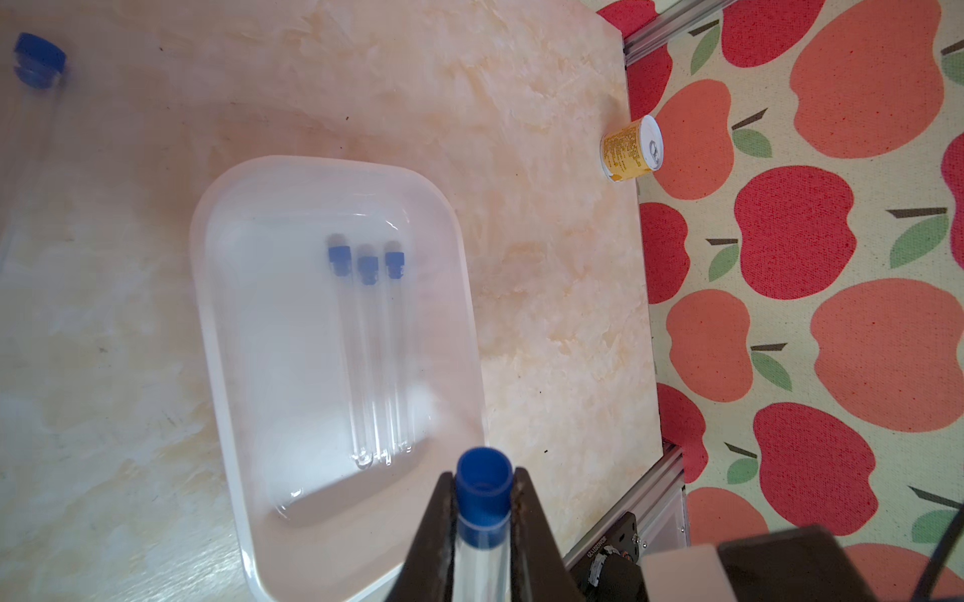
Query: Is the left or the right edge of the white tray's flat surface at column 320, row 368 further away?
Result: The right edge.
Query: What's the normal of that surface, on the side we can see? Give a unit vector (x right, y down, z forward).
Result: [0.63, -0.03, -0.77]
